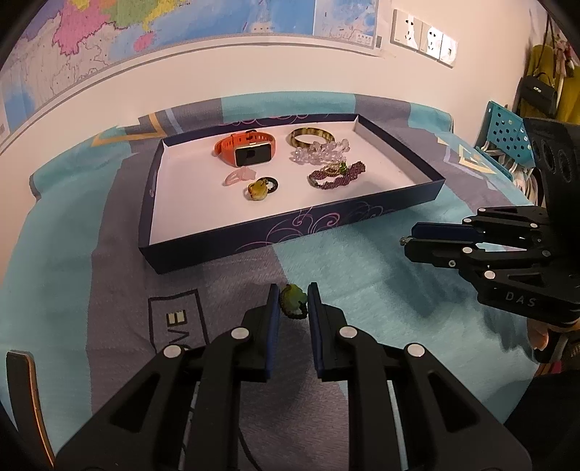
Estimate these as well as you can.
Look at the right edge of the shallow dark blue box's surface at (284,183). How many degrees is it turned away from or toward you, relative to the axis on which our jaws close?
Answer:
3° away
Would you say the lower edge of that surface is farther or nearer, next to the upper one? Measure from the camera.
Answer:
nearer
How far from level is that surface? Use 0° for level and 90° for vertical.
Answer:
0°
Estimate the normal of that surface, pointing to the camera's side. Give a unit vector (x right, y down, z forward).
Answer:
[0.06, -0.63, -0.77]
